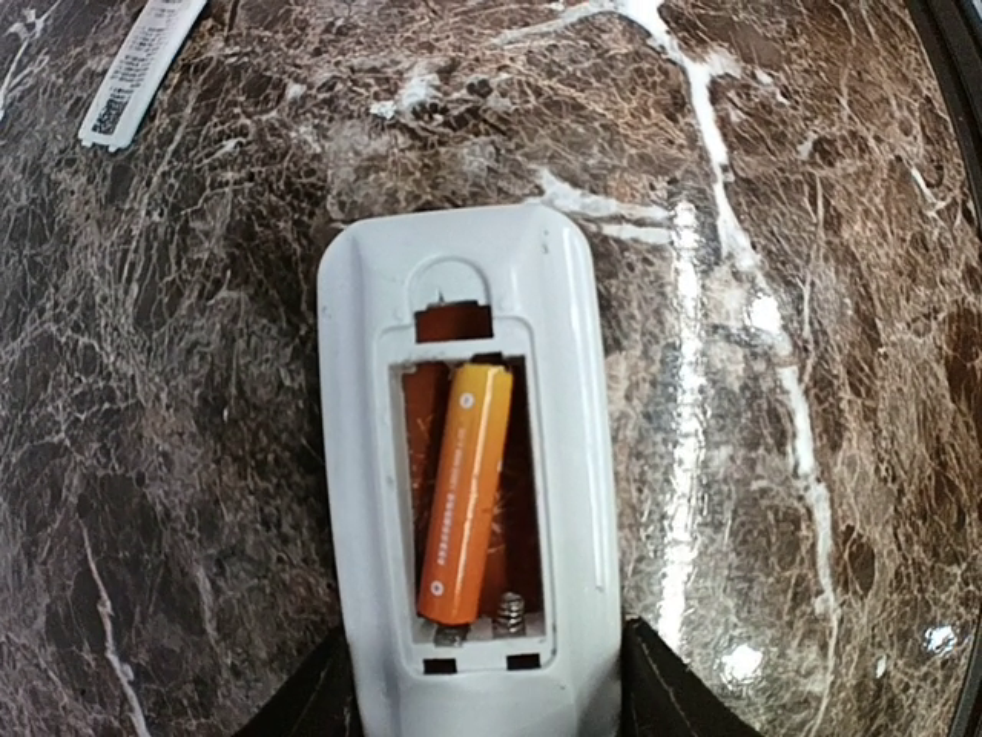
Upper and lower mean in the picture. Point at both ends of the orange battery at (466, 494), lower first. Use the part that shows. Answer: (446, 625) and (486, 364)
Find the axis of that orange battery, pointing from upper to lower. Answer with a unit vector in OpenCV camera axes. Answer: (-0.15, 0.98, -0.13)
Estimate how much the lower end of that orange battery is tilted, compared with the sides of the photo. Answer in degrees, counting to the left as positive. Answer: 9
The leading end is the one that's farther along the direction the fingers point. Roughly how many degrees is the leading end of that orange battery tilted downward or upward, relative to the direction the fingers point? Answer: Upward by 59°.
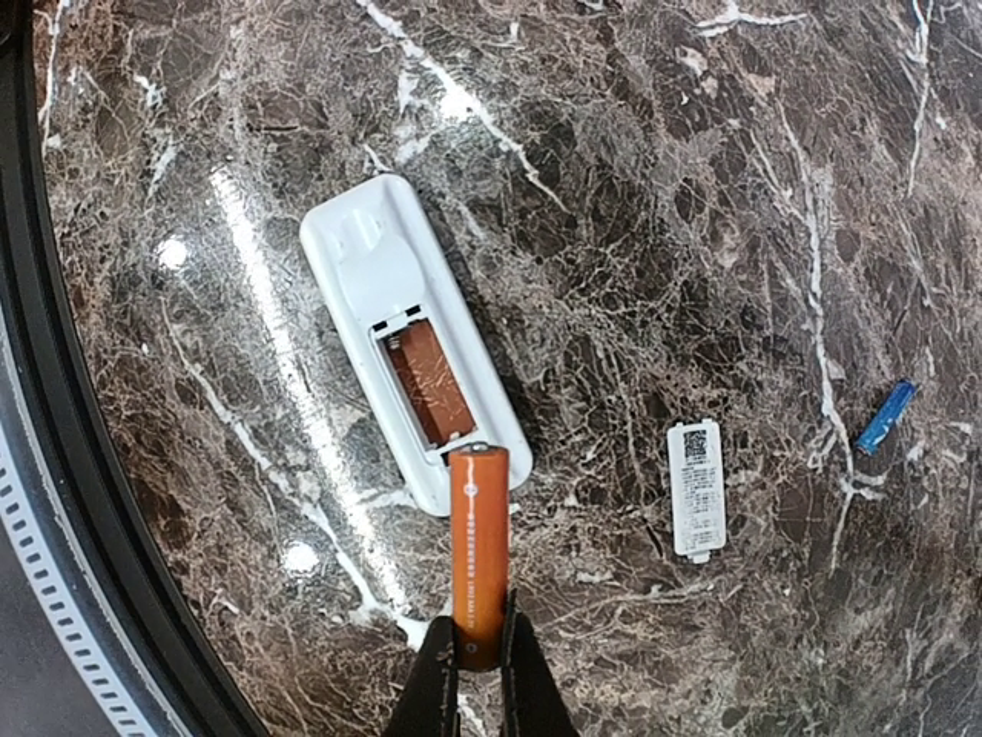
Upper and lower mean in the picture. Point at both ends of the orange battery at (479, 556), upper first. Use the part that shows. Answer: (480, 442) and (478, 670)
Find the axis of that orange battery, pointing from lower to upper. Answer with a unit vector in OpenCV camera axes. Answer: (0.01, -1.00, 0.02)
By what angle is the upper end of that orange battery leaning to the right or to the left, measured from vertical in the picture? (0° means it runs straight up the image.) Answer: To the right by 1°.
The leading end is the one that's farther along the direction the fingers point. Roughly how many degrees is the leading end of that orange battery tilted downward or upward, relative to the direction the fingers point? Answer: Upward by 63°.
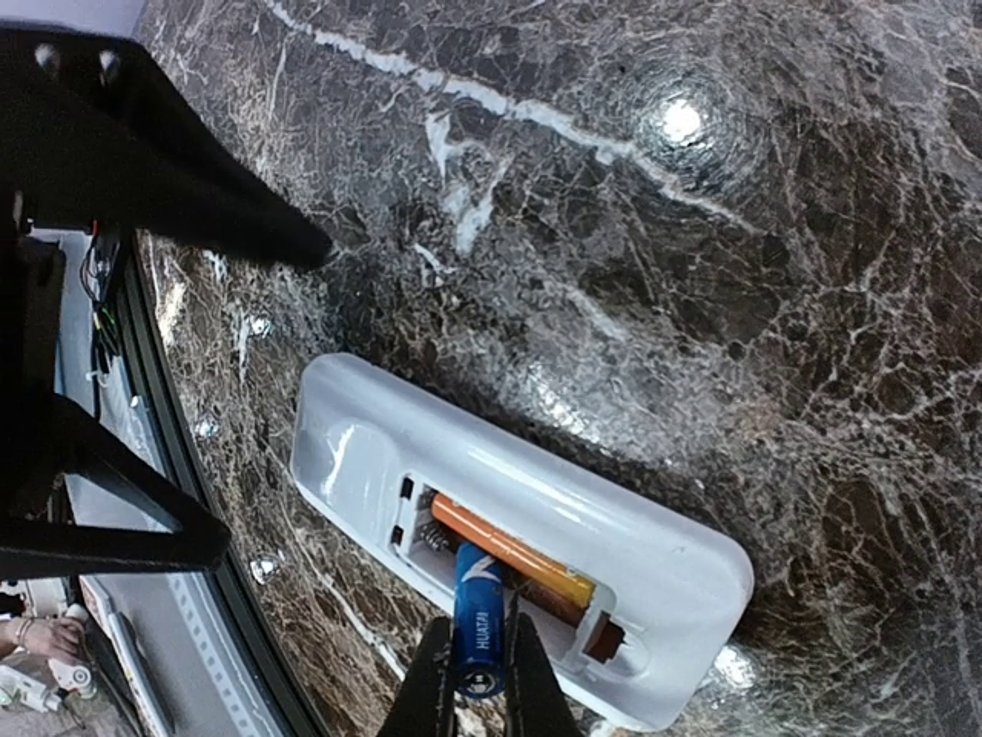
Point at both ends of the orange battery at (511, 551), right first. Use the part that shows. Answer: (591, 599) and (432, 501)
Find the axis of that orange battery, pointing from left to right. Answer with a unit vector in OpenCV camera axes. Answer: (0.78, 0.34, -0.52)
